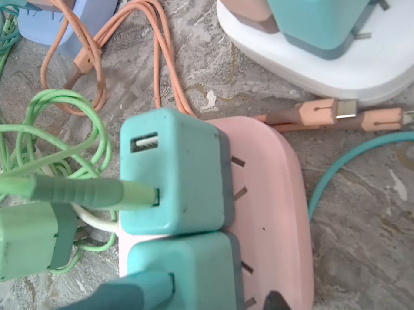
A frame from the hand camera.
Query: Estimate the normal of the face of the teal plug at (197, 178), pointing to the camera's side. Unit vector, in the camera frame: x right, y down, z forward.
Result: (0.79, -0.14, -0.59)
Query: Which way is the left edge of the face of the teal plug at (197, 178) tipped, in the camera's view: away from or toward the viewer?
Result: Toward
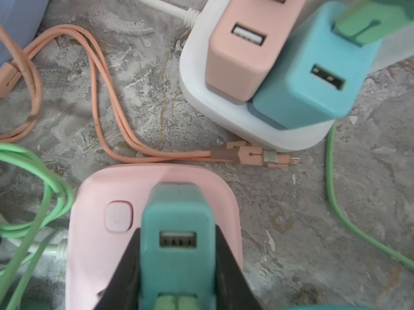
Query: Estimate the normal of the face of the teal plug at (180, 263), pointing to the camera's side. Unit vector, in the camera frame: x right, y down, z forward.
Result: (0.14, 0.02, -0.99)
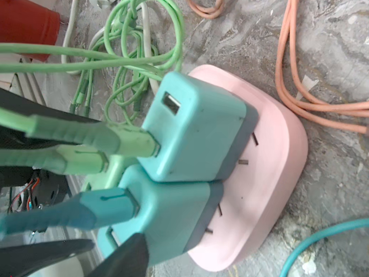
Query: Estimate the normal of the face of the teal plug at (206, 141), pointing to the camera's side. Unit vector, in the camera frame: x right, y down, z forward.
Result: (0.45, 0.54, -0.71)
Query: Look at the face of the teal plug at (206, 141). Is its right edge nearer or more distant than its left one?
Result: More distant
